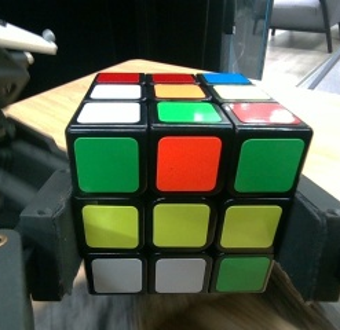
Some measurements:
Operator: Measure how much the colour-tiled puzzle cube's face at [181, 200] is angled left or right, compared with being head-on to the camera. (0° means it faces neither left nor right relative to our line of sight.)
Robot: 8° right
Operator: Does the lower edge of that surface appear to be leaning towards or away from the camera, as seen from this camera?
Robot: away
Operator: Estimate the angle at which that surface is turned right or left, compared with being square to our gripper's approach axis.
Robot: 1° right
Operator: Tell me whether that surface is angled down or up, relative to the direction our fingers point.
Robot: down
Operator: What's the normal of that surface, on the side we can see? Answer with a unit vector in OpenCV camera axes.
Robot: x=0.08, y=0.45, z=-0.89
